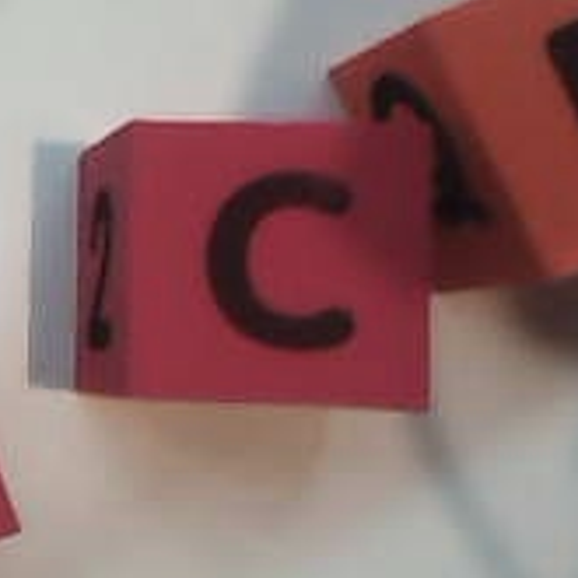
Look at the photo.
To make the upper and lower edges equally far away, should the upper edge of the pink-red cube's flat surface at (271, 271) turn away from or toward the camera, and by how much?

turn it toward the camera by 4 degrees

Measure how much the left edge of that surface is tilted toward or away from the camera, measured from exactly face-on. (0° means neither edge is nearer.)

toward by 16 degrees

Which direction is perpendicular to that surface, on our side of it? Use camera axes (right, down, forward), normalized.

x=0.29, y=-0.05, z=-0.96

